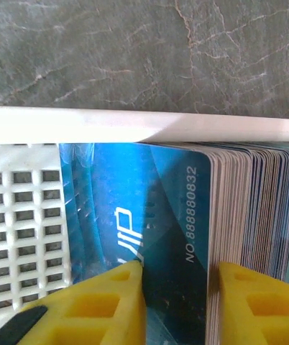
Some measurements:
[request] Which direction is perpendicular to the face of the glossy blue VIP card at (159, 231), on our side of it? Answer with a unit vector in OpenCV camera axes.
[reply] x=-0.67, y=0.17, z=-0.72
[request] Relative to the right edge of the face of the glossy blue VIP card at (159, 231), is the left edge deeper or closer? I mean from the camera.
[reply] Deeper.
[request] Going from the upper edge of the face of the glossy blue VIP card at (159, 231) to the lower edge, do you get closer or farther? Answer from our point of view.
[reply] Farther.
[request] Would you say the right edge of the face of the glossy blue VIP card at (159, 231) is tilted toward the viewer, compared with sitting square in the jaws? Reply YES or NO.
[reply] YES
